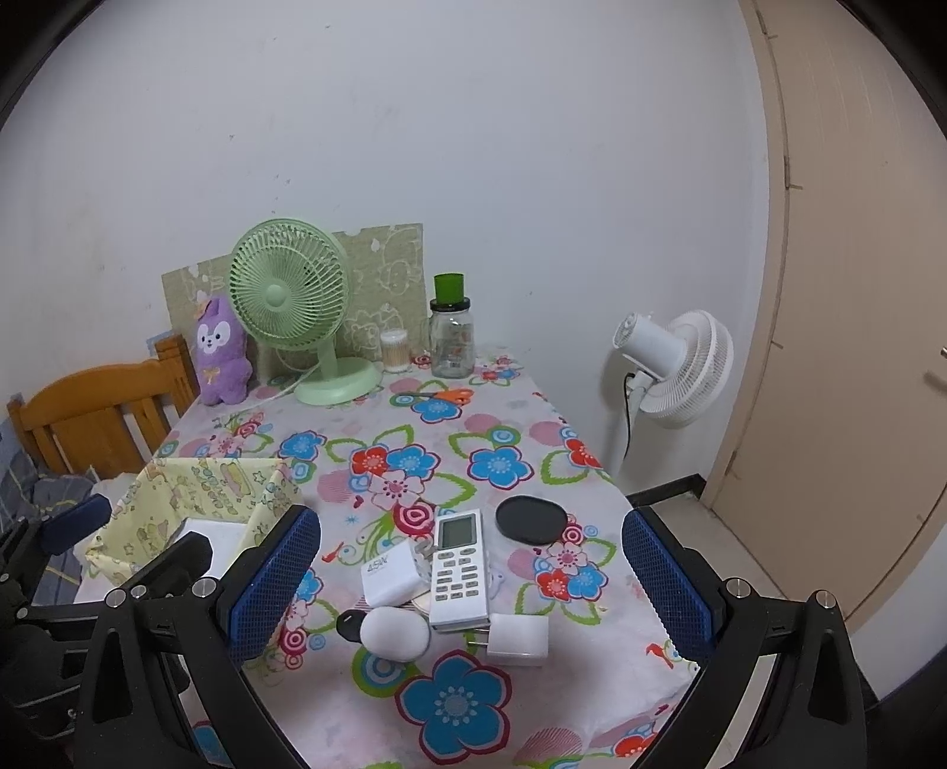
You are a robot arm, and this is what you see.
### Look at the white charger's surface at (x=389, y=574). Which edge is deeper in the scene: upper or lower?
Upper.

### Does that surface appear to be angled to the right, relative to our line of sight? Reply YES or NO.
NO

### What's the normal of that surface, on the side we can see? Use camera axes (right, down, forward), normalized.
x=-0.45, y=-0.67, z=-0.59

